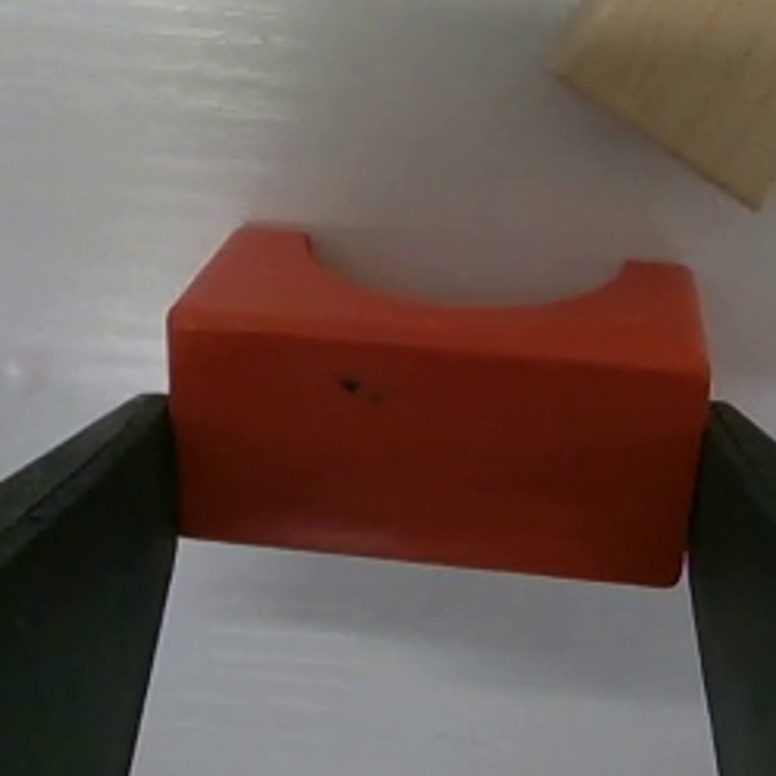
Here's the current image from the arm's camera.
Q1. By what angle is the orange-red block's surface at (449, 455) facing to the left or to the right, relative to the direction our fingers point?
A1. To the left by 6 deg

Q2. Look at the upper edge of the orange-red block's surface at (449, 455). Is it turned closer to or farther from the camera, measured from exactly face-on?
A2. Closer to the camera

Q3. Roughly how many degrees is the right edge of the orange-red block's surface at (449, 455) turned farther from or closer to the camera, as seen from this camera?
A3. Closer to the camera by 7 deg

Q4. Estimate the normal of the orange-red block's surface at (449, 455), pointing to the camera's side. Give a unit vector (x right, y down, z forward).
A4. [-0.16, 0.41, -0.90]

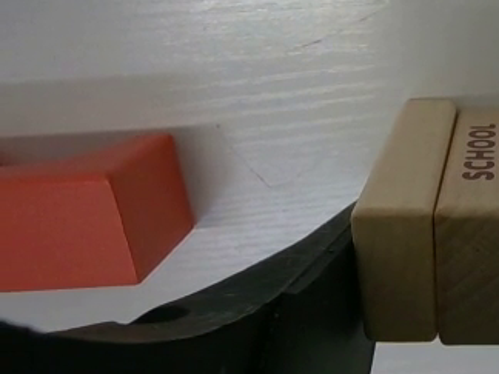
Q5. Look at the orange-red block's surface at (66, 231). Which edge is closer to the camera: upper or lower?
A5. The upper edge

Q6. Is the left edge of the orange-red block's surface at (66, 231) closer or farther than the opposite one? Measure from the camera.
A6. Farther

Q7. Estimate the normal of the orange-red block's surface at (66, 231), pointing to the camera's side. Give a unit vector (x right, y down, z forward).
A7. [-0.34, 0.40, -0.85]

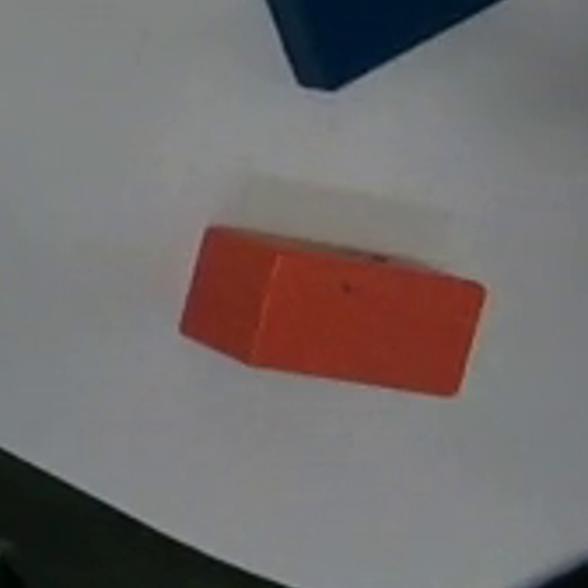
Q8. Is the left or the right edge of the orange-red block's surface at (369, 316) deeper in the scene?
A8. The right edge

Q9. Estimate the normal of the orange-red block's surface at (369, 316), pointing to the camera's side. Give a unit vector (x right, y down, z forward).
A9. [0.57, 0.20, -0.80]

